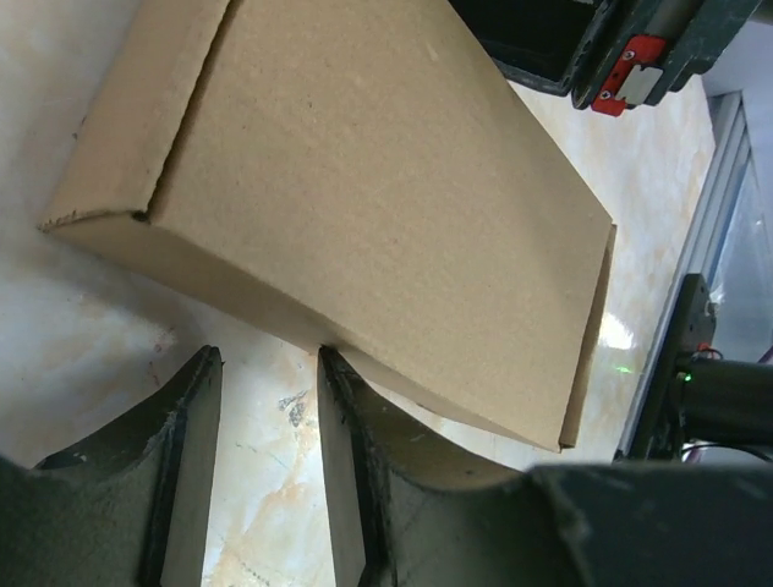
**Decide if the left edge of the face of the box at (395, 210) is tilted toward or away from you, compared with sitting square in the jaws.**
Toward me

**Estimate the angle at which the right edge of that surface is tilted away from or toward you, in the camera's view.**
51° away from me

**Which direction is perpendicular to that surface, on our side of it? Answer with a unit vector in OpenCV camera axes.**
[0.76, 0.04, -0.64]

